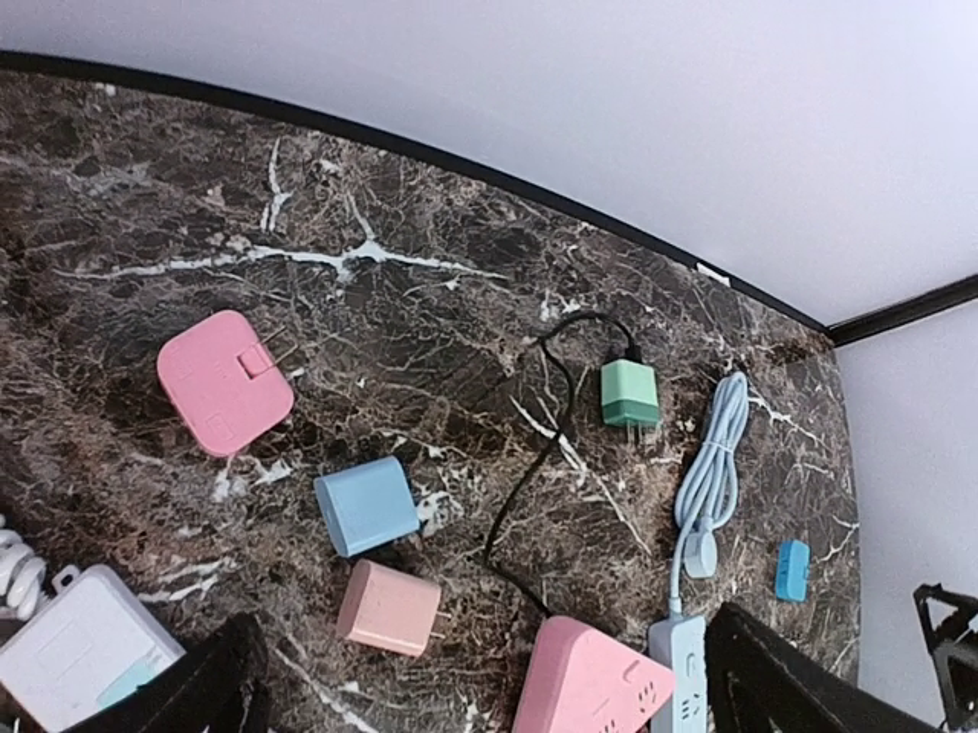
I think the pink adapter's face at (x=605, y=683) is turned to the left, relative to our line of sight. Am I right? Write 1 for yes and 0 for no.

0

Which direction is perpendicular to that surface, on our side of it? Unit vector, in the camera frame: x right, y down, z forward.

[0.60, -0.08, -0.80]

